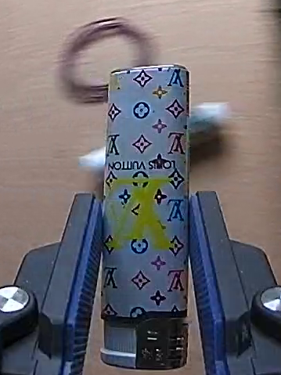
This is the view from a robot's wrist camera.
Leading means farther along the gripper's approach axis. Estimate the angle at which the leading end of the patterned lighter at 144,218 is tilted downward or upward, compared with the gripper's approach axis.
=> 55° up
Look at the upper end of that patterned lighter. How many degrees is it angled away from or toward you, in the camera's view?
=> 4° away
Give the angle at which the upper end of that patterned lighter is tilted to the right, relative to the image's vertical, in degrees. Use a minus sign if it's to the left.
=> 0
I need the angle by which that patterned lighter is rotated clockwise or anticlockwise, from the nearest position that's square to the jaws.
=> 1° clockwise
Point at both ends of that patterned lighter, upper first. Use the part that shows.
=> 145,65 and 143,369
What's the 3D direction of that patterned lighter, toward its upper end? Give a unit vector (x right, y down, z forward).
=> (0.01, -0.99, 0.13)
